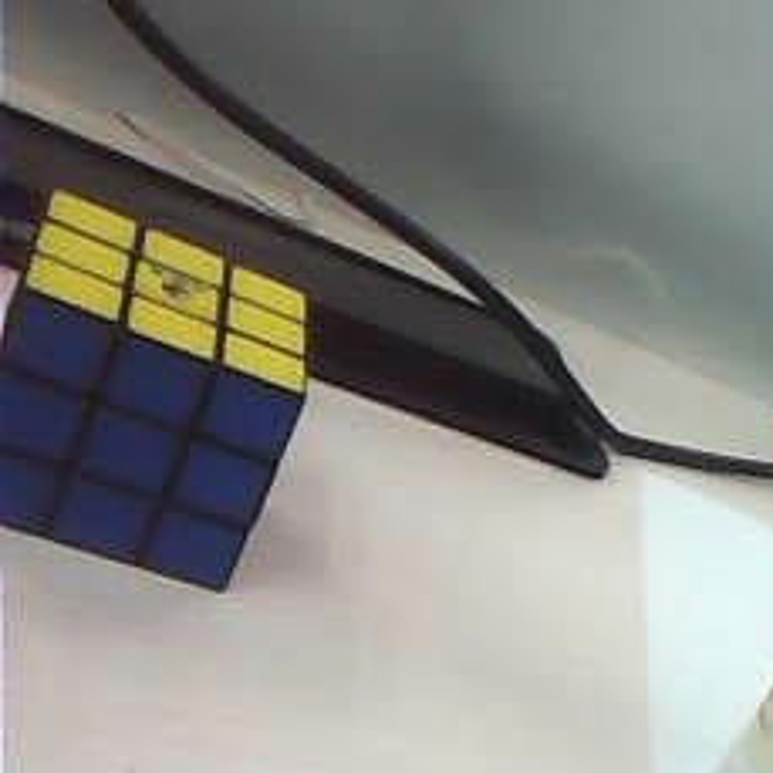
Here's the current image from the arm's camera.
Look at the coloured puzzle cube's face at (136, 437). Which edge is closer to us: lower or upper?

upper

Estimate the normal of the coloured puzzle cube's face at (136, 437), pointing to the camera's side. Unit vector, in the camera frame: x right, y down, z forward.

(0.02, 0.45, -0.89)

